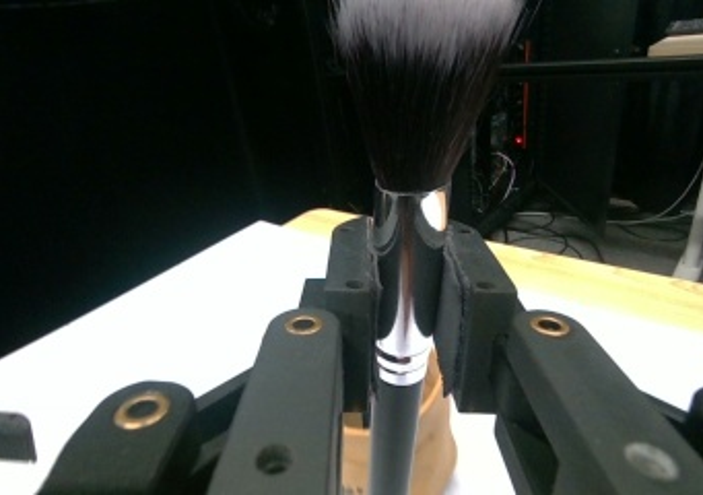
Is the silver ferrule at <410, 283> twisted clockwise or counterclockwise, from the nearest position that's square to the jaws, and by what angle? Clockwise by 2 degrees
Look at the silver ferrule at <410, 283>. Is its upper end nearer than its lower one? Yes
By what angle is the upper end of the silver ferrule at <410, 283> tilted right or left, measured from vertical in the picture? Right by 5 degrees
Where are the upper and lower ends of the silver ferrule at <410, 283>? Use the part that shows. <419, 185> and <402, 385>
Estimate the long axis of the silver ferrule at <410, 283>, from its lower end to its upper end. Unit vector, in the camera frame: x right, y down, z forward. x=0.02, y=-0.92, z=-0.39
